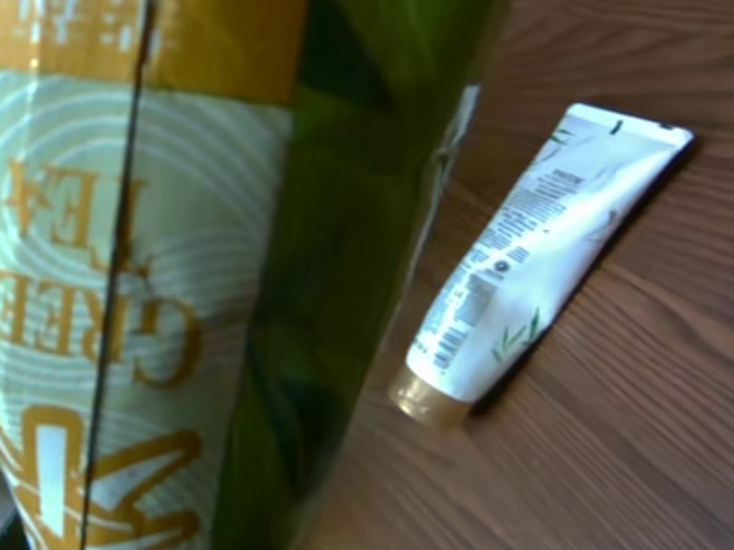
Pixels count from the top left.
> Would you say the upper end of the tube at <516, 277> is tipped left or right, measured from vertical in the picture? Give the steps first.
Ends: upper <631, 111>; lower <416, 420>
Result: Right.
